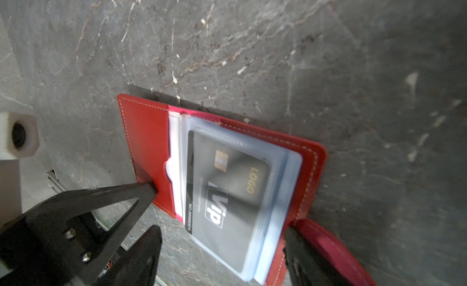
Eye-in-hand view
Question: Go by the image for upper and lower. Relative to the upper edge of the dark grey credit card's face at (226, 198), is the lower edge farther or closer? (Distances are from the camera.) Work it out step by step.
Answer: Normal (right, down, forward): (-0.48, 0.29, -0.83)
Result: farther

